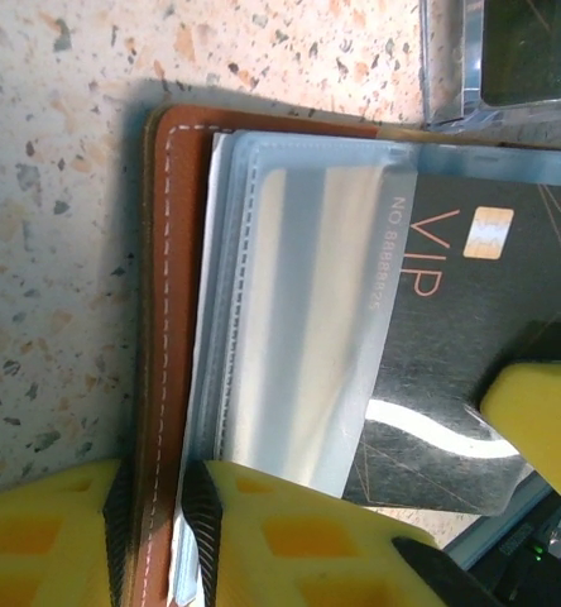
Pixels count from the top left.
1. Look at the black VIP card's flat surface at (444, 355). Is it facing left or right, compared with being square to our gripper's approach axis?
Right
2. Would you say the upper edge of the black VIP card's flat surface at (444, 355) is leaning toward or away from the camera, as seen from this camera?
Toward
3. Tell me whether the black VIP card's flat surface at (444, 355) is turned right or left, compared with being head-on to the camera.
Right
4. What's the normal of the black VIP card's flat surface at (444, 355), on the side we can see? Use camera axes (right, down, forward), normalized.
[0.43, 0.34, -0.84]
